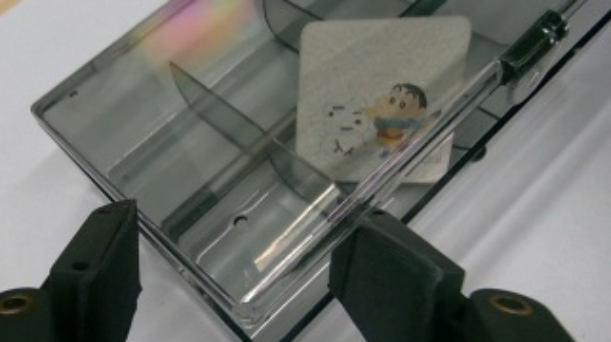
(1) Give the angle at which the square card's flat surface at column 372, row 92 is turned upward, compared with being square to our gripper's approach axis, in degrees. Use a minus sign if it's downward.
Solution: -1
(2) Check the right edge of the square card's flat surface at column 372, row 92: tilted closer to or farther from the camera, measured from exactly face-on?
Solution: farther
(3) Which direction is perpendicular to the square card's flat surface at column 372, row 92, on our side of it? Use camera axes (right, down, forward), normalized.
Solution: x=0.09, y=0.18, z=-0.98
